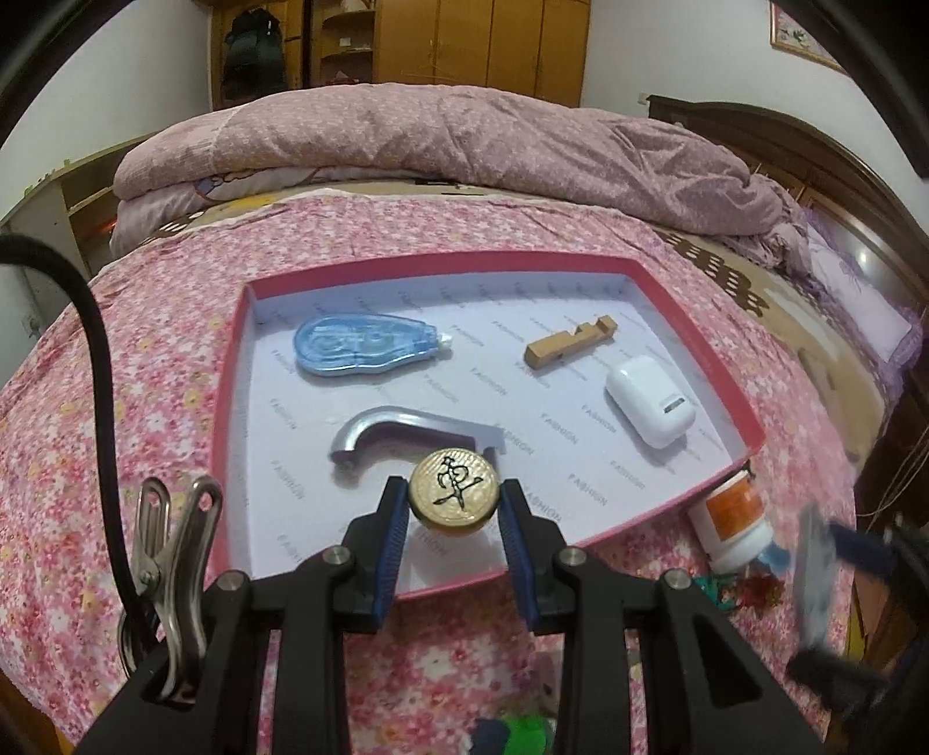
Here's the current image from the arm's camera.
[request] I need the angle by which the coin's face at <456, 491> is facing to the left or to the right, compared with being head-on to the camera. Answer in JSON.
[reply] {"direction": "none", "degrees": 0}
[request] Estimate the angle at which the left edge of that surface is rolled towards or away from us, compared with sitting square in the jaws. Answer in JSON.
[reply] {"direction": "away", "degrees": 1}
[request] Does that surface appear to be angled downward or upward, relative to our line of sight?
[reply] Up
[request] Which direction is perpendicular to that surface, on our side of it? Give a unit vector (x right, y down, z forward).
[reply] x=0.03, y=-0.58, z=-0.81
